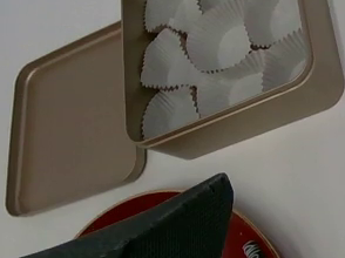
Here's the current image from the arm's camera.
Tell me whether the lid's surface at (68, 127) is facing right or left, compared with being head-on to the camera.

left

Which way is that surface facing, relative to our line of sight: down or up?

up

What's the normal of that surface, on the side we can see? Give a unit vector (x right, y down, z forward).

[-0.68, -0.27, -0.68]

